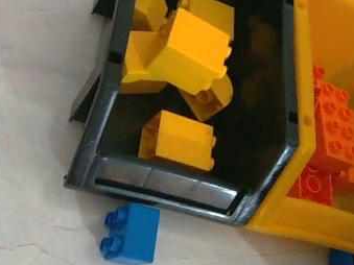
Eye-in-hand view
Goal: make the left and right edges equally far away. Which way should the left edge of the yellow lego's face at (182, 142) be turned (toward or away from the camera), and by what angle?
turn it away from the camera by 30°
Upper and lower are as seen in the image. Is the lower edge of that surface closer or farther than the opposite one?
closer
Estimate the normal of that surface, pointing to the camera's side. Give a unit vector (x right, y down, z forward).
(0.46, -0.33, -0.82)
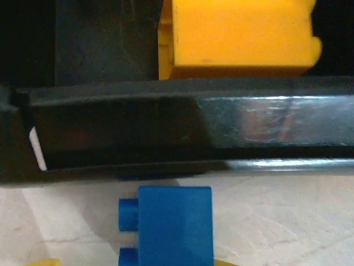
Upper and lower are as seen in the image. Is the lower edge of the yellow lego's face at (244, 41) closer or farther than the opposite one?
closer
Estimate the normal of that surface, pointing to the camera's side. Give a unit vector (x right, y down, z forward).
(0.18, -0.24, -0.95)
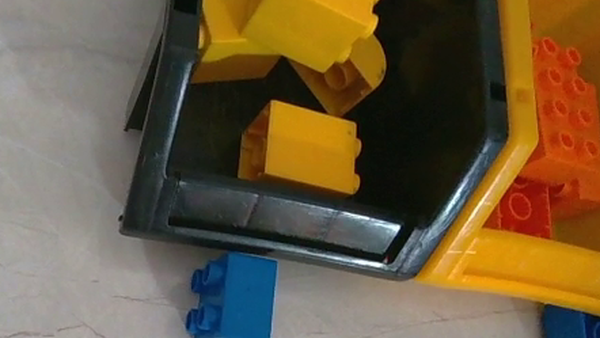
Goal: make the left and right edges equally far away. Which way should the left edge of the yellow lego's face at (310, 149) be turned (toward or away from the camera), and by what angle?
turn it away from the camera by 29°
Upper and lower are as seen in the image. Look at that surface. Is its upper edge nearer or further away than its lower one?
further away
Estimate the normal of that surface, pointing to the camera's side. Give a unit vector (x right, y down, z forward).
(0.44, -0.34, -0.83)
